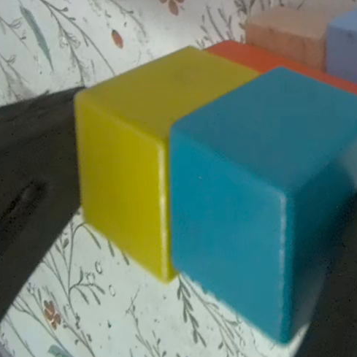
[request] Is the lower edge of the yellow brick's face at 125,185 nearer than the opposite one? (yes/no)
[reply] No.
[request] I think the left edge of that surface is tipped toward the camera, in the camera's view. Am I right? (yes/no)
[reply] No.
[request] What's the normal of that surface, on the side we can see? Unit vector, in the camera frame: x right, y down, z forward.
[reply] x=-0.77, y=0.42, z=-0.49
